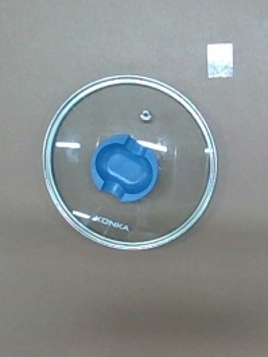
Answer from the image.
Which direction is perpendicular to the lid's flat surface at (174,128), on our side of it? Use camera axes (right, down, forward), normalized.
x=-0.10, y=0.10, z=-0.99
